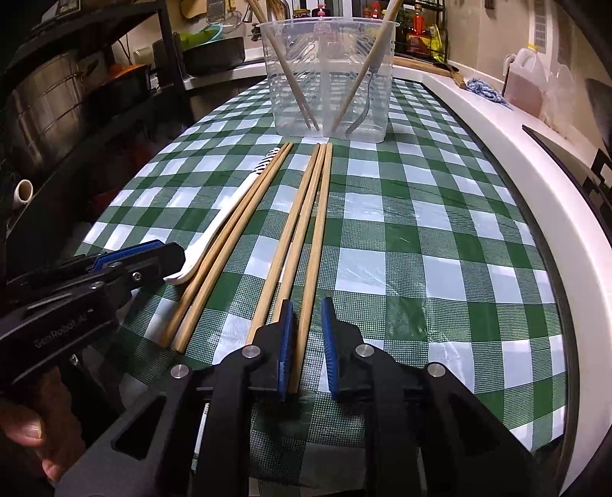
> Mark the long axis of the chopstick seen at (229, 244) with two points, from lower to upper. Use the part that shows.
(178, 352) and (291, 143)
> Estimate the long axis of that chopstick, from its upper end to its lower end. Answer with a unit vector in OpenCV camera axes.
x=-0.24, y=0.76, z=-0.60
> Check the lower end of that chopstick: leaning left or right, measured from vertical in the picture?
left
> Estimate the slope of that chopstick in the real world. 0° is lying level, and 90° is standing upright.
1 degree
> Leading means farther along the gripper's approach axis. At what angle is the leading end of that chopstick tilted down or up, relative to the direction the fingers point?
up by 37 degrees
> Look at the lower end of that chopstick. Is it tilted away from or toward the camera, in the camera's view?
toward the camera
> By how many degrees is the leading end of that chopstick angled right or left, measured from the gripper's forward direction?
right by 17 degrees
